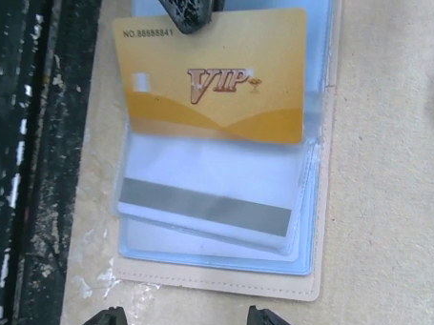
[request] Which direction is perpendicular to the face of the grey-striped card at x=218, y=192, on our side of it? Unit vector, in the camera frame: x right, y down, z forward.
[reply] [-0.18, -0.20, -0.96]
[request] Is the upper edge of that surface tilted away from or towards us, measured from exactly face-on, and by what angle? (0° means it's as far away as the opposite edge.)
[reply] 7° away
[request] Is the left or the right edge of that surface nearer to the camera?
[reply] right
